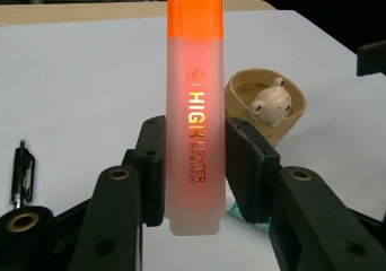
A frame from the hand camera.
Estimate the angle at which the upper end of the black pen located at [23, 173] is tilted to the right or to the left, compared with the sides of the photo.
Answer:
Right by 1 deg.
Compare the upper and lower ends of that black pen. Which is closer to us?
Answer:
Lower.
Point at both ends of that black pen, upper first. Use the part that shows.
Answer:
[23, 139] and [22, 207]
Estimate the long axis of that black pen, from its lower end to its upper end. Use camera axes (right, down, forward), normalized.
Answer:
x=-0.34, y=-0.79, z=0.51
